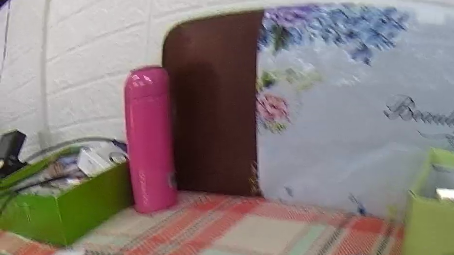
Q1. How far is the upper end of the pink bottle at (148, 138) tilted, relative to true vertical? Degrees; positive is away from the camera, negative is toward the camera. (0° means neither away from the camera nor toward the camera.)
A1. 5

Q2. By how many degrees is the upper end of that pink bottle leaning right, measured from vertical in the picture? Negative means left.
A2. -5

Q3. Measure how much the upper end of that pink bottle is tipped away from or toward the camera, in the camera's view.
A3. toward by 5°

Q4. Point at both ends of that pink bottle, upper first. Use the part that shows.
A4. (145, 66) and (158, 210)

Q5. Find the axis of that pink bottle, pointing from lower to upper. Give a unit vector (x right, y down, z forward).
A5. x=-0.08, y=-0.99, z=-0.10

